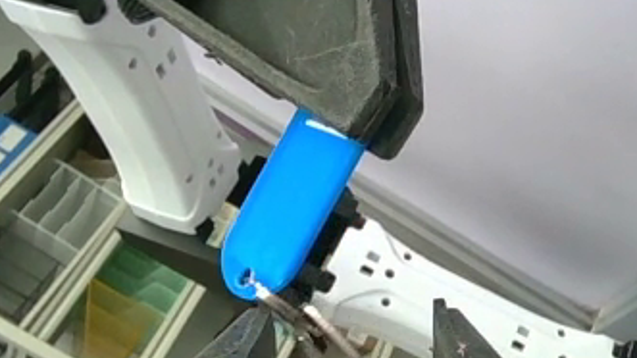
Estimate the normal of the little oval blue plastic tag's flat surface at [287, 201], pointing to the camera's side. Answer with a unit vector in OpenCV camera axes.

(-0.53, -0.38, -0.76)

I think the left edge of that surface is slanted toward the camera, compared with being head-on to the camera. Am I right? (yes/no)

no

